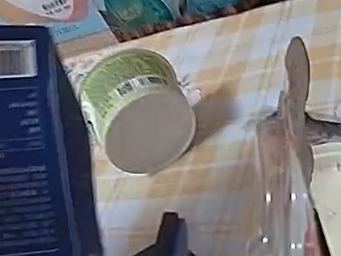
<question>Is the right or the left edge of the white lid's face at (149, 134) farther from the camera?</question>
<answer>right</answer>
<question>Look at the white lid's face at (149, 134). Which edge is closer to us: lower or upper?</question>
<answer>upper</answer>
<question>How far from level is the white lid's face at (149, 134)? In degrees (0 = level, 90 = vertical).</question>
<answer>81 degrees</answer>
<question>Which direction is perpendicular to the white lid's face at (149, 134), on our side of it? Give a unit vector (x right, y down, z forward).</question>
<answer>[0.39, 0.54, -0.75]</answer>
